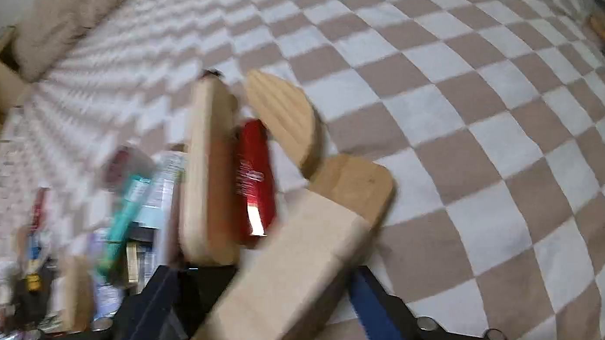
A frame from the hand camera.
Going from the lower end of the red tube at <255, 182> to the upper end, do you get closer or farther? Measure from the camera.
Farther
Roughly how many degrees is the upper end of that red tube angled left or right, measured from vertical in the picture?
3 deg left
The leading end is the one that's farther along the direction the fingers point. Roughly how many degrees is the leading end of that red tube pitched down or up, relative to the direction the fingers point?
51 deg up
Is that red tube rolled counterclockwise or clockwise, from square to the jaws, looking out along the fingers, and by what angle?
4 deg counterclockwise
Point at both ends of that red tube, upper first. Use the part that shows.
<252, 118> and <258, 245>
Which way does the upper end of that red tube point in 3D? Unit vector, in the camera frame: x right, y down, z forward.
x=-0.12, y=-0.86, z=0.49
